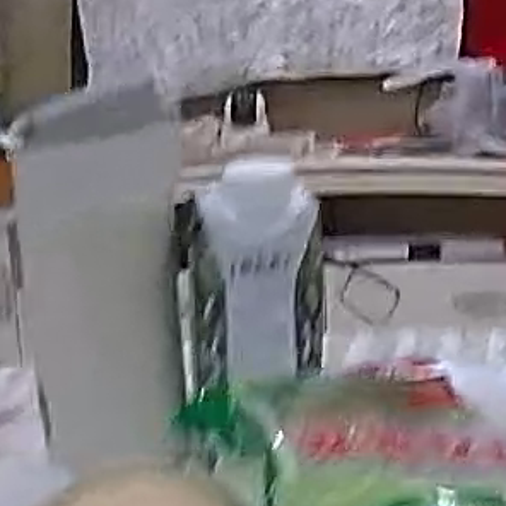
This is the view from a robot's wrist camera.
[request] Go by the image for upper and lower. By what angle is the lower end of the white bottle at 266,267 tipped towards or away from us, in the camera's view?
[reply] away by 10 degrees
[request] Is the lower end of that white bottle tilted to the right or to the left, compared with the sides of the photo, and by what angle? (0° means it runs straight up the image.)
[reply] right by 8 degrees
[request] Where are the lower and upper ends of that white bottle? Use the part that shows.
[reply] 282,379 and 252,156
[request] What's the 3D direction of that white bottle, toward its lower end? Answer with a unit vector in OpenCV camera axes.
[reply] [0.16, 0.97, 0.16]
